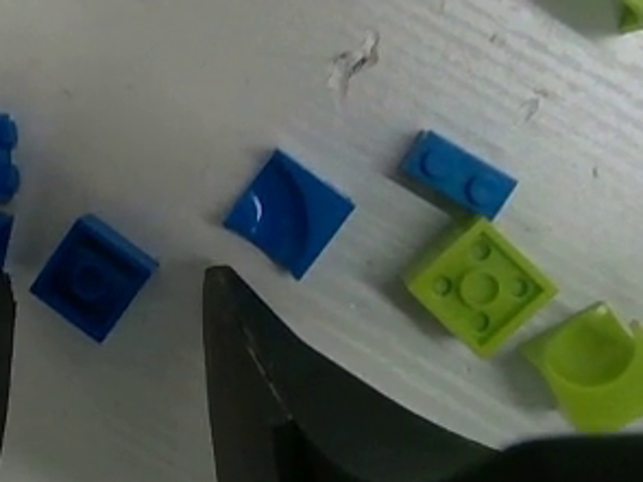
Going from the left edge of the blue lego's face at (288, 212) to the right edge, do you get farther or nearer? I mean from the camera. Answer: Nearer
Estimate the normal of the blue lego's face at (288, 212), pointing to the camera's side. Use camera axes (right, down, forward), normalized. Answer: [-0.40, 0.06, -0.91]
